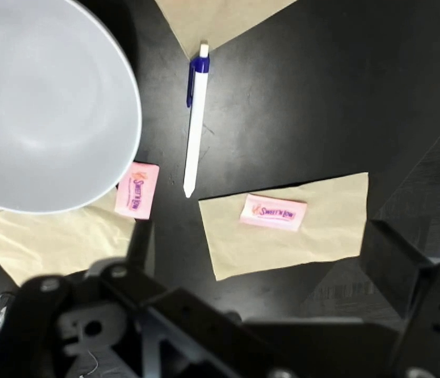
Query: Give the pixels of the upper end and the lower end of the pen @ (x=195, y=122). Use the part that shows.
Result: (x=201, y=42) and (x=189, y=197)
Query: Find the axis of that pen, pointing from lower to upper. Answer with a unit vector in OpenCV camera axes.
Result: x=0.11, y=-0.84, z=-0.53
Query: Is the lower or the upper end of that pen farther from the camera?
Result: The lower end
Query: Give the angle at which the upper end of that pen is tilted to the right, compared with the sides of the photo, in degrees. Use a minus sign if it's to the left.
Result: 5
